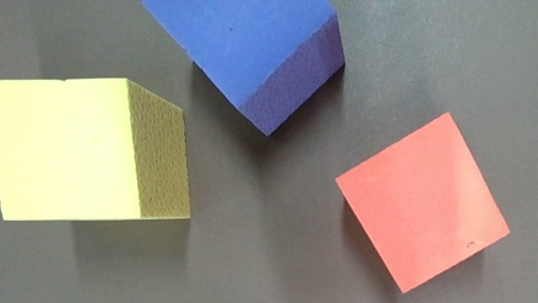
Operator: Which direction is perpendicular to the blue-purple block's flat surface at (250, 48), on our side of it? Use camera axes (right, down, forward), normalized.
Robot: x=-0.22, y=-0.15, z=-0.96
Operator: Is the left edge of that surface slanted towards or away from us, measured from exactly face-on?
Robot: Away.
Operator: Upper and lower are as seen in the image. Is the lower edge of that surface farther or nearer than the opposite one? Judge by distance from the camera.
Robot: Nearer.
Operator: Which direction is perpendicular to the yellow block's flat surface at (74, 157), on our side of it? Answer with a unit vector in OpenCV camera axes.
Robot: x=-0.20, y=-0.13, z=-0.97
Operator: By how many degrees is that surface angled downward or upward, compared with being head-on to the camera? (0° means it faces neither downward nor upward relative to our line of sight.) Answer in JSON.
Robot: {"direction": "up", "degrees": 6}
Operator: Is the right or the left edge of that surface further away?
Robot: The left edge.
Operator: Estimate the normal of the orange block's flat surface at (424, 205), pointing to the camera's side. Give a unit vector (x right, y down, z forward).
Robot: x=-0.22, y=-0.12, z=-0.97
